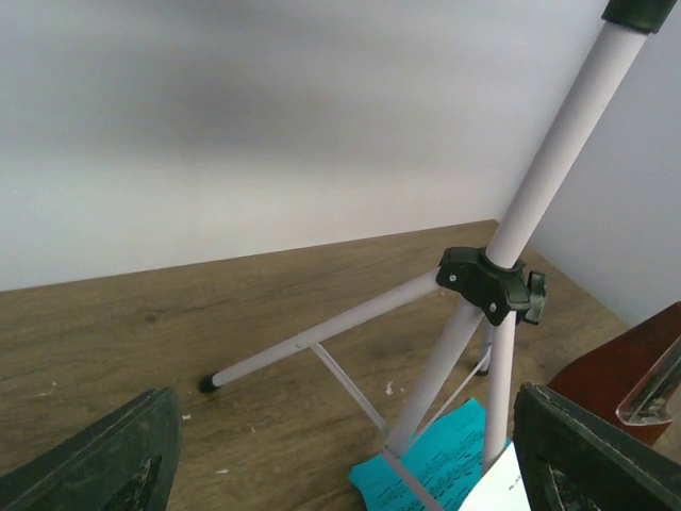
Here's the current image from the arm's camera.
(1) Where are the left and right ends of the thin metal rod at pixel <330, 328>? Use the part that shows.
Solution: <212, 382> and <441, 277>
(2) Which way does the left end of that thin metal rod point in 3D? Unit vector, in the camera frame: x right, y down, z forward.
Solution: [-0.71, 0.42, 0.57]
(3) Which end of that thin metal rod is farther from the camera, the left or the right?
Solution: The left end.
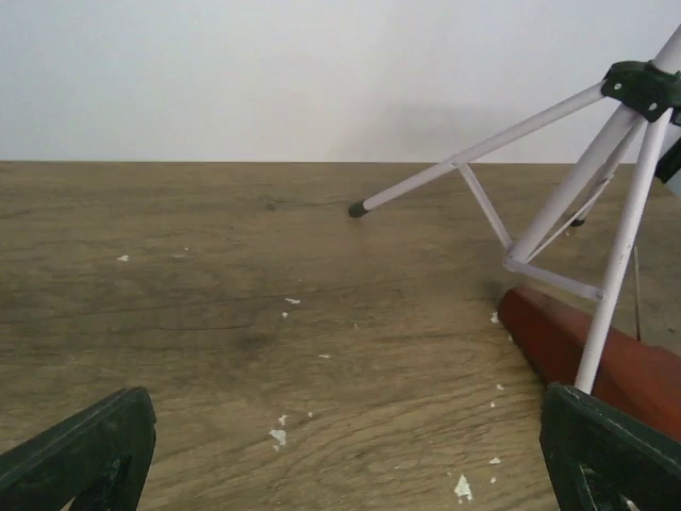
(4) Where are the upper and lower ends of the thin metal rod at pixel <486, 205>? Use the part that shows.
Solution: <461, 163> and <510, 248>
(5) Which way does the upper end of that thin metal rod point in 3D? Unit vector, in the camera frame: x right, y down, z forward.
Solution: [-0.58, -0.73, -0.37]
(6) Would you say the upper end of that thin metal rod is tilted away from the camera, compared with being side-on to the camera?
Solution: No.
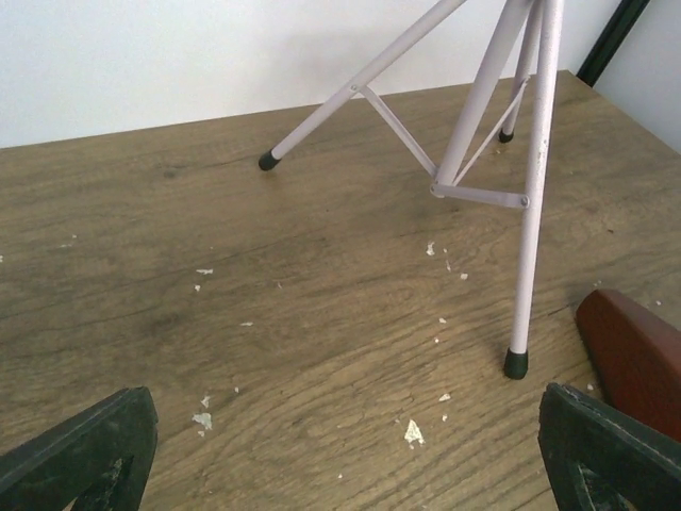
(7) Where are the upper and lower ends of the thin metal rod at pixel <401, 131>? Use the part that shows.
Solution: <364, 87> and <436, 173>
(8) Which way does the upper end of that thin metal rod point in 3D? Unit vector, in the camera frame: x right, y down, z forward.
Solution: [-0.67, -0.59, -0.45]
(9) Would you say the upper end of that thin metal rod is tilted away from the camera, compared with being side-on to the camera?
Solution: No.
